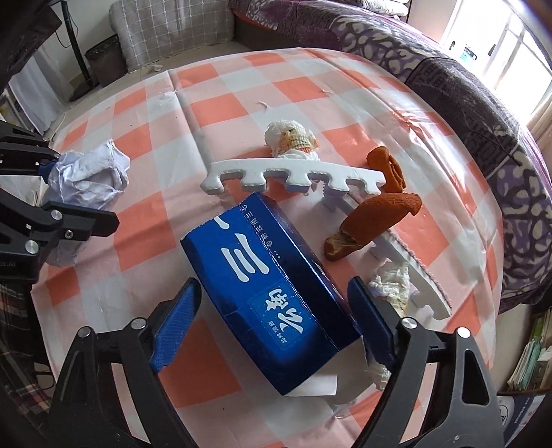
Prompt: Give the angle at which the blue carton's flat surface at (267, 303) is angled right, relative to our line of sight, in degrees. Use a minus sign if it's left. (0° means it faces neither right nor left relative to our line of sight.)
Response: 8

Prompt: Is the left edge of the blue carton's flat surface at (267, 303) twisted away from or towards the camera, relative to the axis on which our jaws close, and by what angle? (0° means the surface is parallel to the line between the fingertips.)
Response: 10° towards

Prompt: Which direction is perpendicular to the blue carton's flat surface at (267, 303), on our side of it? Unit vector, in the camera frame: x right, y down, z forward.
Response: [0.17, -0.44, -0.88]

